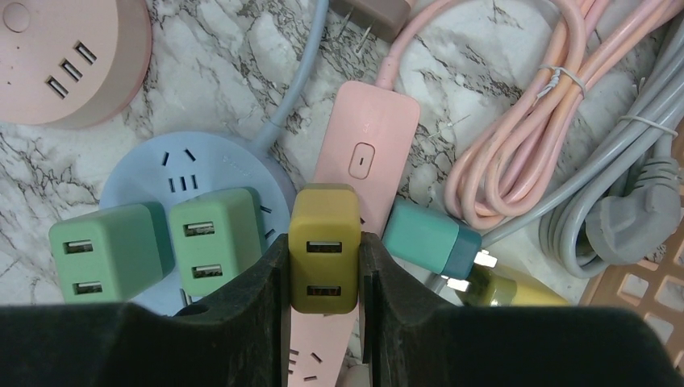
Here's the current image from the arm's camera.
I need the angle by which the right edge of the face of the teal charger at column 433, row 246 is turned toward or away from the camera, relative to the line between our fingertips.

Toward the camera by 5°

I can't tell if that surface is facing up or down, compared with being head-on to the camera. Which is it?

Down

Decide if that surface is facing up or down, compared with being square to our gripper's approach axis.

Up

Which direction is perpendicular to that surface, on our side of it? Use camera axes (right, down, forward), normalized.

x=-0.08, y=0.13, z=-0.99

